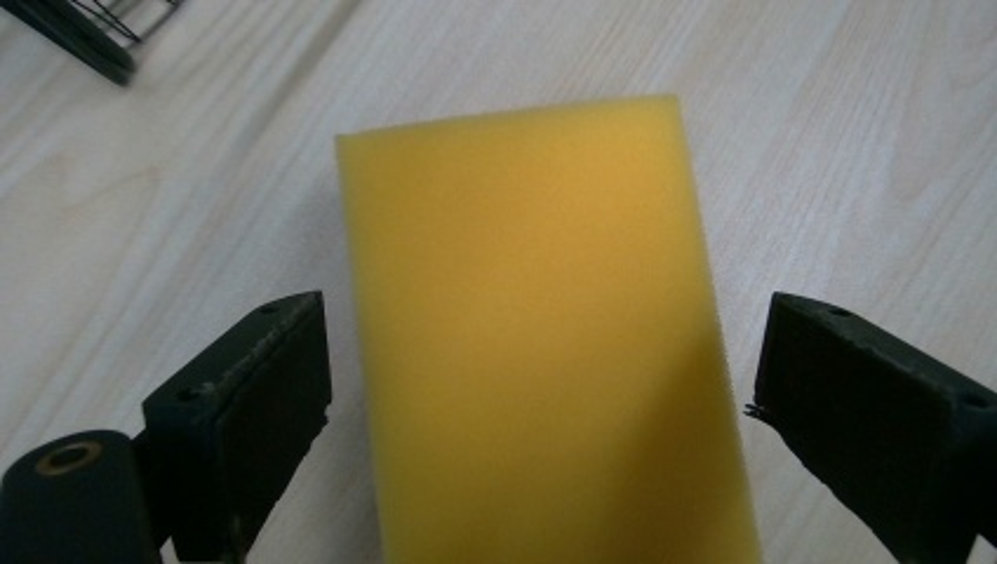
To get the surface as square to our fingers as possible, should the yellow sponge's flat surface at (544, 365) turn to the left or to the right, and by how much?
Turn it left by 3 deg
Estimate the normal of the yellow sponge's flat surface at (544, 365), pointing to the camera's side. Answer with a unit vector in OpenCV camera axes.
[0.05, -0.11, -0.99]
